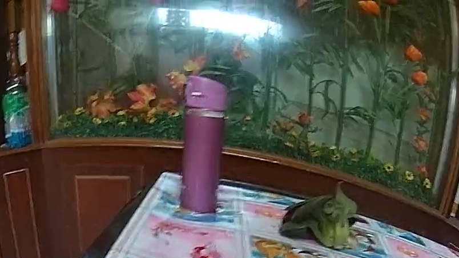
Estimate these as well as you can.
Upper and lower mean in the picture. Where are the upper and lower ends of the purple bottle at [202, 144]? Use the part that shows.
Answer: [208, 77] and [195, 211]
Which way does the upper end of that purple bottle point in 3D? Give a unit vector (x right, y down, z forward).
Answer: (0.15, -0.98, -0.11)
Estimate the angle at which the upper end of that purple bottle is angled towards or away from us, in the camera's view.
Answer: towards by 10 degrees
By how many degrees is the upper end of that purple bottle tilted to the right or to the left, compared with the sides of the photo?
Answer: right by 6 degrees
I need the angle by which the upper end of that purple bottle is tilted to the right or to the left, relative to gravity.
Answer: left by 2 degrees
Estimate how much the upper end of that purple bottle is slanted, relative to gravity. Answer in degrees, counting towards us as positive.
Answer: 2
